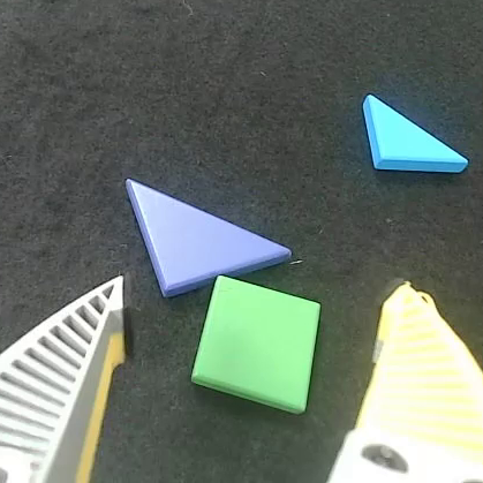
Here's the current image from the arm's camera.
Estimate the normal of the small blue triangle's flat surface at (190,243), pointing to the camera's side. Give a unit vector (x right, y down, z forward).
[0.15, -0.41, -0.90]
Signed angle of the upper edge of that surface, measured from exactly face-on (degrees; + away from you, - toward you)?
24
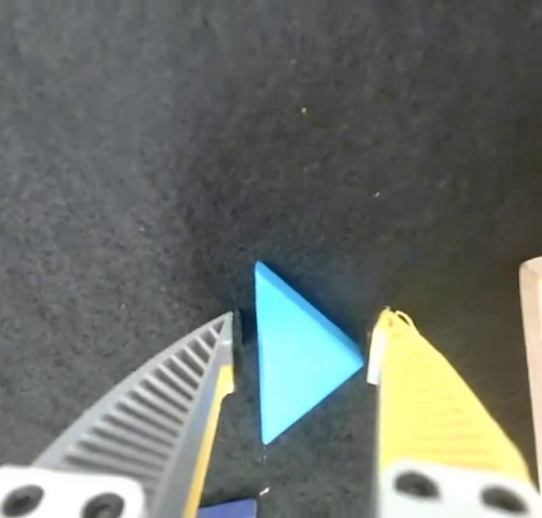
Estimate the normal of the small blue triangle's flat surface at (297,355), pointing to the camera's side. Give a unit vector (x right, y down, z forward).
[-0.04, 0.33, -0.94]
